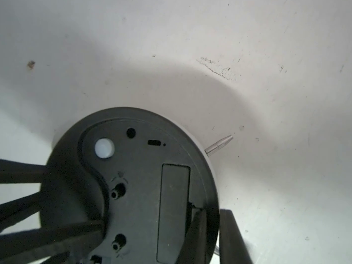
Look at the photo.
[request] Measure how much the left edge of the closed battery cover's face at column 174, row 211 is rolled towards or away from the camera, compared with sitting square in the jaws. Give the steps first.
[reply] Normal (right, down, forward): x=-0.27, y=0.02, z=-0.96
Line between the fingertips: x=0.99, y=0.01, z=-0.12
Result: away by 9 degrees
